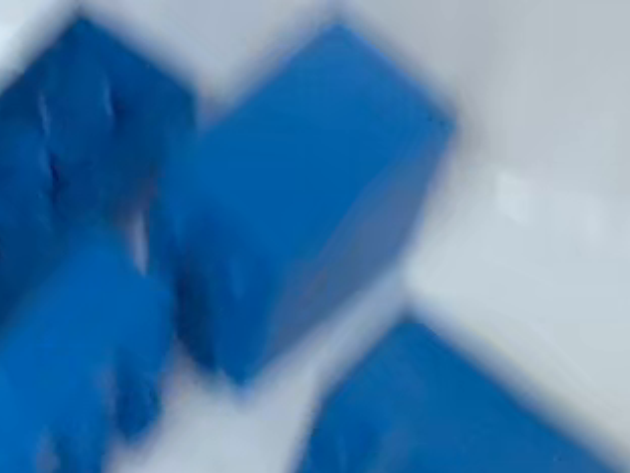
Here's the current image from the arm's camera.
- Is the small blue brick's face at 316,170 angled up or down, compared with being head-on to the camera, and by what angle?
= 42 degrees up
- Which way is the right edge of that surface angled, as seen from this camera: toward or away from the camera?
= Away
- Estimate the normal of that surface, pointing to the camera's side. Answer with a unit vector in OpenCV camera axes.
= [0.18, -0.64, -0.75]
